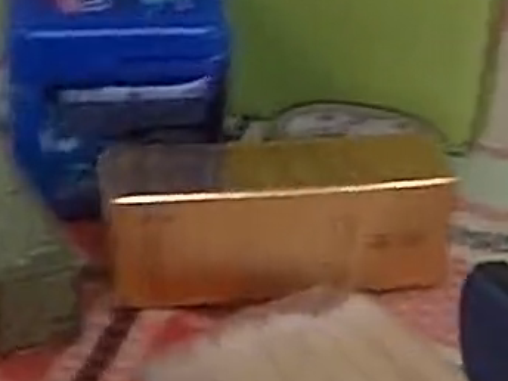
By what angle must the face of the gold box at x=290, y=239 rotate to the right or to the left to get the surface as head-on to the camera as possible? turn it left by 15°
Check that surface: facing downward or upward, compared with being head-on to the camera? down
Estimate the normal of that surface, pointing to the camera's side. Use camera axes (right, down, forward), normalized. (0.20, 0.47, -0.86)
